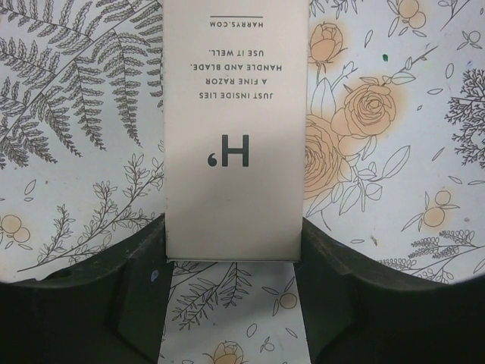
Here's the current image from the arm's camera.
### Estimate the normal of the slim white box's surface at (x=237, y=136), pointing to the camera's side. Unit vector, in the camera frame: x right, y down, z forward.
x=0.03, y=0.10, z=-0.99

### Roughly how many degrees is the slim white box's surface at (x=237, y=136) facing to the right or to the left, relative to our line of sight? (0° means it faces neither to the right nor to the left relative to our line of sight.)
Right by 1 degree

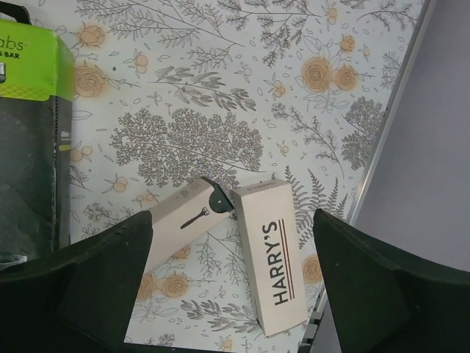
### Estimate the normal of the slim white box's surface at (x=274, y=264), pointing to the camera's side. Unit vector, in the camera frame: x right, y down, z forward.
x=0.31, y=0.13, z=-0.94

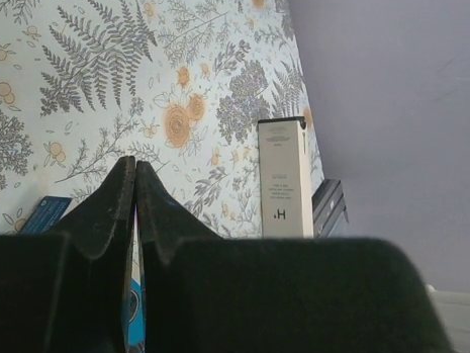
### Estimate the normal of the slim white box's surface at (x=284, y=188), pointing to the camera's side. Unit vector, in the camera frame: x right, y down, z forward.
x=-0.56, y=0.02, z=-0.83

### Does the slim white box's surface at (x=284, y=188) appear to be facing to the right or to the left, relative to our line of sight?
Left

